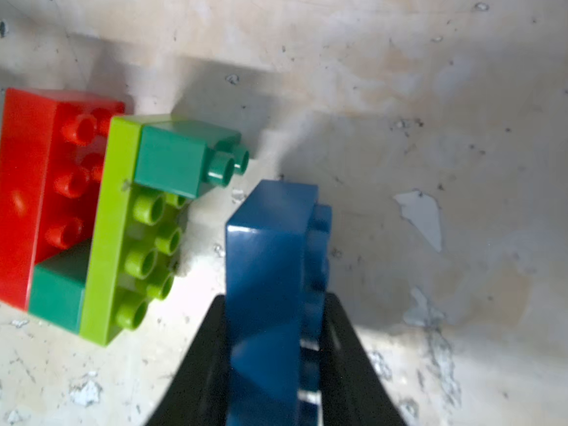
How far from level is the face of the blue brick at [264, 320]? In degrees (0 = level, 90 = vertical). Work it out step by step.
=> Normal (right, down, forward): [-0.12, 0.36, -0.93]
Up: [-0.16, 0.28, -0.95]
Result: 5 degrees
